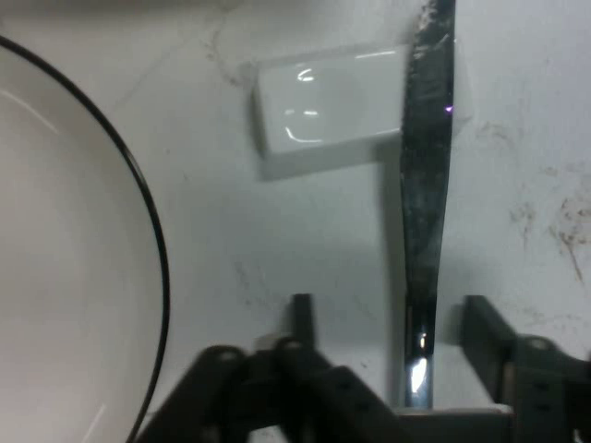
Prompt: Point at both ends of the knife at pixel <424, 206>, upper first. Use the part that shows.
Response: <434, 0> and <417, 407>

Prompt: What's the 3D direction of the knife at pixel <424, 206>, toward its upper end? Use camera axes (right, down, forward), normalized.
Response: x=0.02, y=-1.00, z=-0.07

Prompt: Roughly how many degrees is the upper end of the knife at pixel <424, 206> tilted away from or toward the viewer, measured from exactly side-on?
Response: Toward the viewer by 3 deg

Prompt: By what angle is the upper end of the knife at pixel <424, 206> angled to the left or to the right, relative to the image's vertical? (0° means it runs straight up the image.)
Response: To the right by 2 deg

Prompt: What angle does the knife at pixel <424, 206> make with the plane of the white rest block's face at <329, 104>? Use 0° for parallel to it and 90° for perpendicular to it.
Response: 8 deg

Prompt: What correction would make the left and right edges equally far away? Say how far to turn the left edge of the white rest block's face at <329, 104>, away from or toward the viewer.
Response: Turn it away from the viewer by 8 deg

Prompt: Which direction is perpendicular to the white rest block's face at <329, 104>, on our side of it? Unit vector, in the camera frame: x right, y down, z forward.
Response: x=0.07, y=-0.06, z=-1.00

